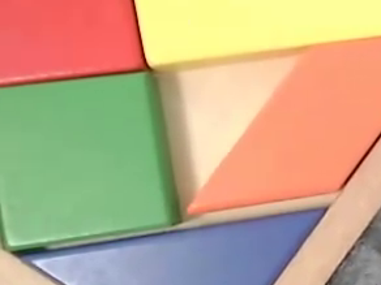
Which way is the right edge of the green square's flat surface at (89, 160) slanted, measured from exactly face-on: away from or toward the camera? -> toward
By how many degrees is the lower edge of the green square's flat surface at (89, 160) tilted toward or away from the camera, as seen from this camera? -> 4° toward
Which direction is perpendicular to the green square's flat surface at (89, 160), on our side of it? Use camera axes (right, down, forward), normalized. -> x=-0.23, y=-0.10, z=-0.97
